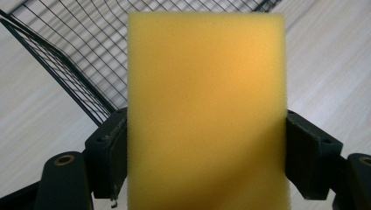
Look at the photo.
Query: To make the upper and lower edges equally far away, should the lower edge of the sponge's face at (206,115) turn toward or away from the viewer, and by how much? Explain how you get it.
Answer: Normal (right, down, forward): (0.05, 0.03, -1.00)
Result: Turn it toward the viewer by 5 degrees.
